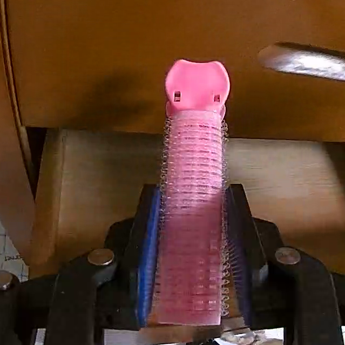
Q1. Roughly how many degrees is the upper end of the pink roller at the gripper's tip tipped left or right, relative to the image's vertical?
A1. Right by 1°.

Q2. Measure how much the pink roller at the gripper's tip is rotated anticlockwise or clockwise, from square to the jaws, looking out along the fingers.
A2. Clockwise by 2°.

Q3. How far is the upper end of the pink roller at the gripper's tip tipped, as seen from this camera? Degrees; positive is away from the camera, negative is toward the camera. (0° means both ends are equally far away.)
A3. 13

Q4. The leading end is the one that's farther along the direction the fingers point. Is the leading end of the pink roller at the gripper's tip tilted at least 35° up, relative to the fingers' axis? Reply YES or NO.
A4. YES

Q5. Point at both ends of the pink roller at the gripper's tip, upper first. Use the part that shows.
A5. (196, 60) and (190, 325)

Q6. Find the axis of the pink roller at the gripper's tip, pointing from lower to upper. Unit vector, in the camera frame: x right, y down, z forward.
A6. x=0.04, y=-0.97, z=0.25

